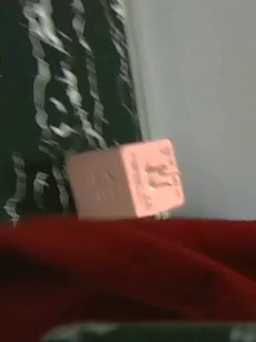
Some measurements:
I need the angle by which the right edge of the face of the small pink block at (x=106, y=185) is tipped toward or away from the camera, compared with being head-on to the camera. 43 degrees toward the camera
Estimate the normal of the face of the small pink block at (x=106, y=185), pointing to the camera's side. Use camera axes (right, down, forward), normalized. x=-0.64, y=0.18, z=-0.75
